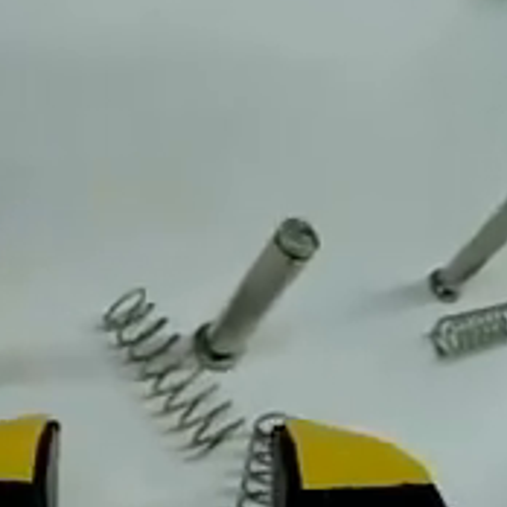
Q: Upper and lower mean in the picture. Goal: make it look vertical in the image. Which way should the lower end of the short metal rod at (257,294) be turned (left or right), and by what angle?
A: turn it right by 36 degrees
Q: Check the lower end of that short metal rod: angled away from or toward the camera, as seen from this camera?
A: away
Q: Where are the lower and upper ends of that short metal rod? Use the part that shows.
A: (206,364) and (307,223)
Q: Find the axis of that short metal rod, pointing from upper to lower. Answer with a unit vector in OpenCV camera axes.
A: [-0.39, 0.61, 0.69]
